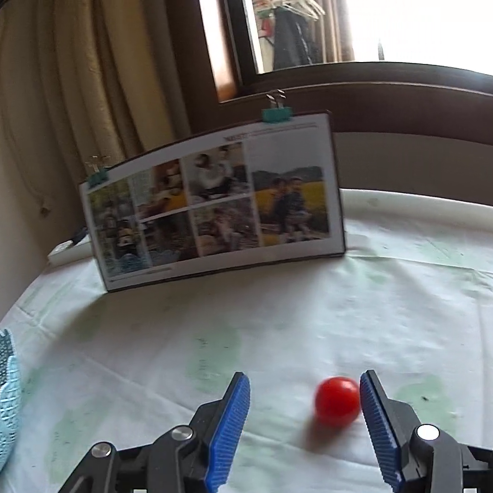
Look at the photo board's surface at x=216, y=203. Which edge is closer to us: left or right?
the right edge
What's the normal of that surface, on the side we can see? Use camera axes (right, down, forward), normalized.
(-0.19, 0.24, -0.95)
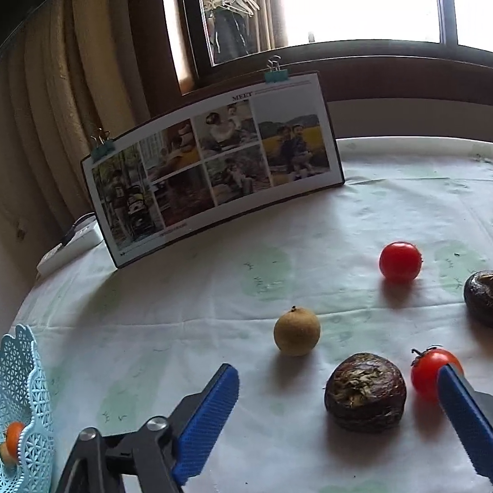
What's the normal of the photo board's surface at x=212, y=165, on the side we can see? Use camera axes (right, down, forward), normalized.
(0.02, 0.26, -0.97)
